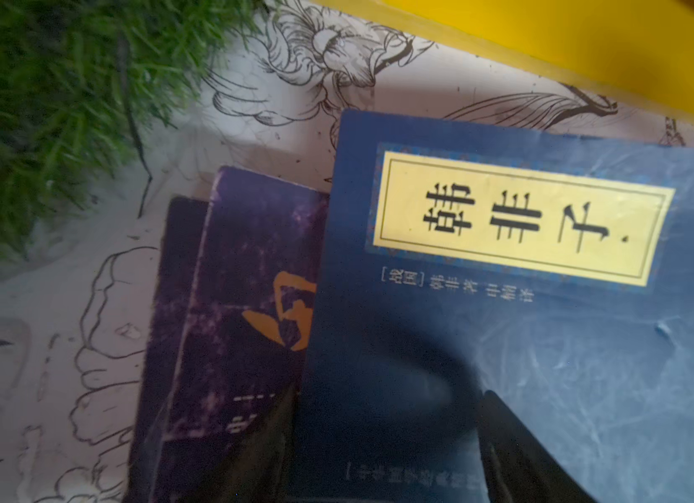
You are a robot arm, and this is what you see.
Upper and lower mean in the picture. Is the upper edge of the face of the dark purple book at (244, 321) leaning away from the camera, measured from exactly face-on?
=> No.
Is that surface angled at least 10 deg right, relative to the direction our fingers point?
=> Yes.
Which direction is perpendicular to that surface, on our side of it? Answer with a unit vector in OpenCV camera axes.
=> [0.42, 0.10, -0.90]
